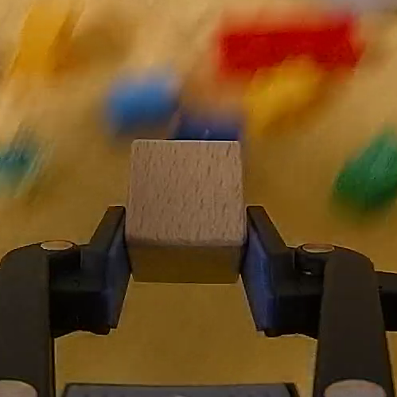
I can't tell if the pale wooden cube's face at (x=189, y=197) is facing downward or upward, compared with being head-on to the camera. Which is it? upward
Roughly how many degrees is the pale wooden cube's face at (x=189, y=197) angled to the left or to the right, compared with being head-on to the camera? 0°
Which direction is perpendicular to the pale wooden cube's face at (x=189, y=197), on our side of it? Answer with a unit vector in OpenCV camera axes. (0.02, -0.60, -0.80)
